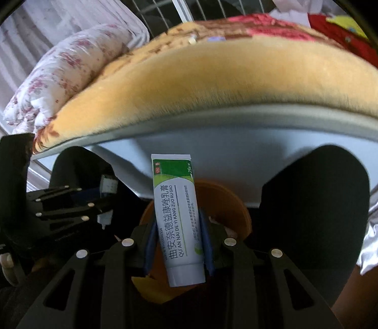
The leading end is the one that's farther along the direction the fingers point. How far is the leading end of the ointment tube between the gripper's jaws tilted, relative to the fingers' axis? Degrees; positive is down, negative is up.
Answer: -45
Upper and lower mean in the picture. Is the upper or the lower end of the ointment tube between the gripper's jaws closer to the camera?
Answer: Lower
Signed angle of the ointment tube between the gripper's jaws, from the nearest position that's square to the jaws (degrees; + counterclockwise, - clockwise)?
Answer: 13
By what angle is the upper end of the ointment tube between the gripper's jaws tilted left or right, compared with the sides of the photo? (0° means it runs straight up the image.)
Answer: 9 degrees left
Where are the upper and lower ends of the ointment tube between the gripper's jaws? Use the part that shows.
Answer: (167, 152) and (189, 285)
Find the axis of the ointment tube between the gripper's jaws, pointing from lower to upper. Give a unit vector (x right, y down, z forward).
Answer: [-0.19, -0.82, 0.54]
